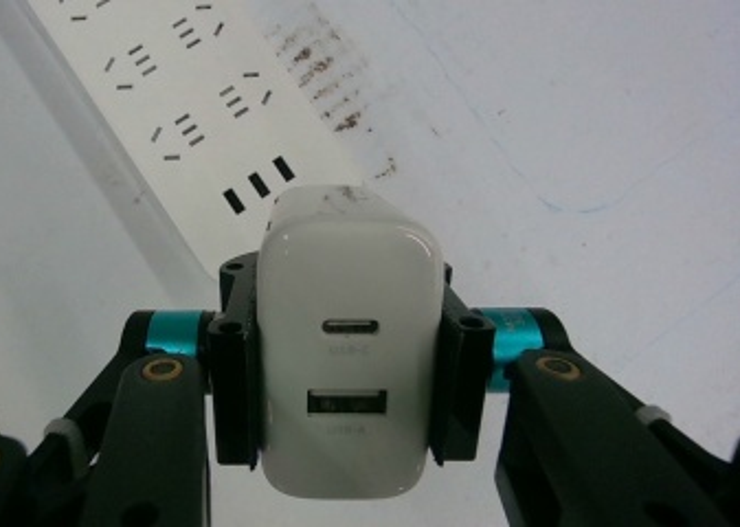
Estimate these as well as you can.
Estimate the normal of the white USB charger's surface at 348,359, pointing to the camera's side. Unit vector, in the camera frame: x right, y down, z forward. [0.16, 0.23, -0.96]
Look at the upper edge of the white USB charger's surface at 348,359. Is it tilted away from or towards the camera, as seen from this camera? towards the camera
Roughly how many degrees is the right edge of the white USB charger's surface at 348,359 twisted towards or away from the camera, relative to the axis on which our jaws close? towards the camera by 1 degree
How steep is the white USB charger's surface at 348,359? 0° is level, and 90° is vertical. 19 degrees
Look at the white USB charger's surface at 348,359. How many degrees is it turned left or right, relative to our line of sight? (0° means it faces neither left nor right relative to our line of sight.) right by 7 degrees
